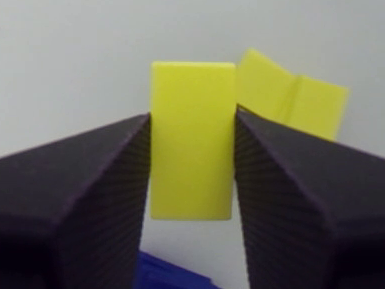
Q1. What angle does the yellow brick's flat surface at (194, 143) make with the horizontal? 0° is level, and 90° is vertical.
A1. 3°

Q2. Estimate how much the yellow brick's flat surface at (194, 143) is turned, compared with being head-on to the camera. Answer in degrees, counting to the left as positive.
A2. 0

